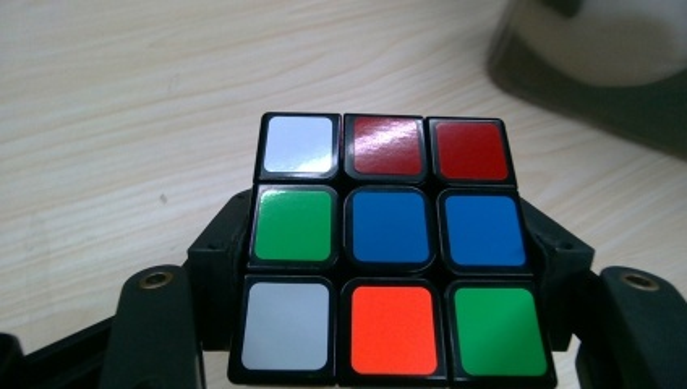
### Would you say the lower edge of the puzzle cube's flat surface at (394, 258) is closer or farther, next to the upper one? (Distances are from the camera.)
closer

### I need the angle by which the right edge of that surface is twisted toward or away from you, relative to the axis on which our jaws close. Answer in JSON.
{"direction": "toward", "degrees": 1}

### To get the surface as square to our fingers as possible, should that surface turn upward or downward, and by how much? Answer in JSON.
{"turn": "down", "degrees": 44}

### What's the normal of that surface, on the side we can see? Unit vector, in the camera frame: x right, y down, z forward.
(-0.02, -0.44, -0.90)

